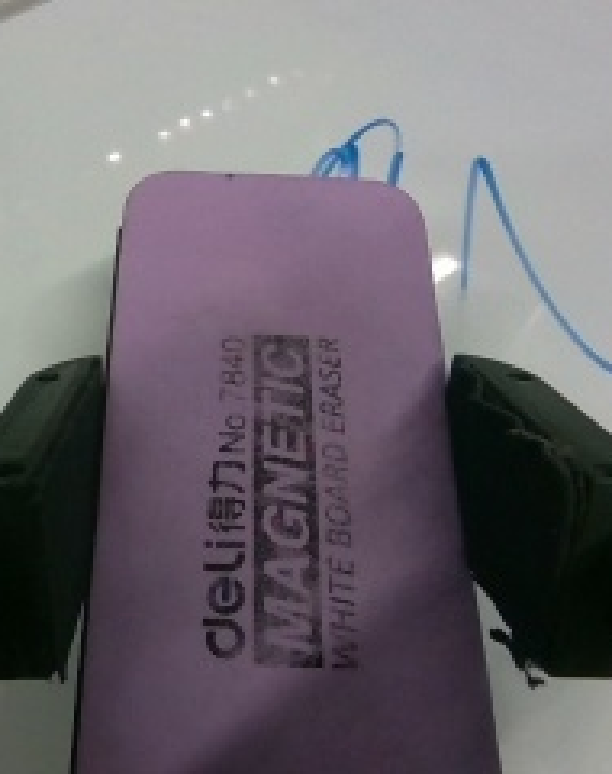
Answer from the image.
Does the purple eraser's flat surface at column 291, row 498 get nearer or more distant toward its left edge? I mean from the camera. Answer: Nearer
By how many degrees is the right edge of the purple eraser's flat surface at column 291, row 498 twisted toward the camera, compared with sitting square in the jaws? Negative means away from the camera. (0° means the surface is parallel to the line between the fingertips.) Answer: -2
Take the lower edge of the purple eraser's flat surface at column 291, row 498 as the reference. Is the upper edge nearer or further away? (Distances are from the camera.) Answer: Further away
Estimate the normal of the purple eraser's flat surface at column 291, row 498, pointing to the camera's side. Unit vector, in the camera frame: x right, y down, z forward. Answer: [0.16, -0.43, -0.89]
